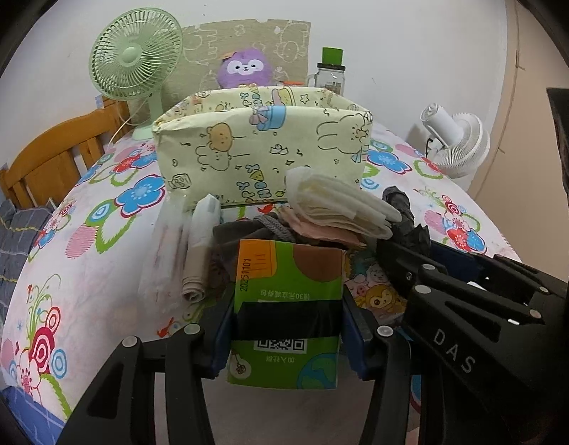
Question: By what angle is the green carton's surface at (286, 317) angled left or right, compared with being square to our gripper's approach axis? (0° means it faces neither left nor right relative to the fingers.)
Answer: Right by 5°.

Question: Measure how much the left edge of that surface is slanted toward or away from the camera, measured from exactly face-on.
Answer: Toward the camera by 5°.

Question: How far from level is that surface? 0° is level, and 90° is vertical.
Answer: 25°.

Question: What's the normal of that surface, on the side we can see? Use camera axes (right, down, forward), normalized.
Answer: [0.08, -0.38, -0.92]

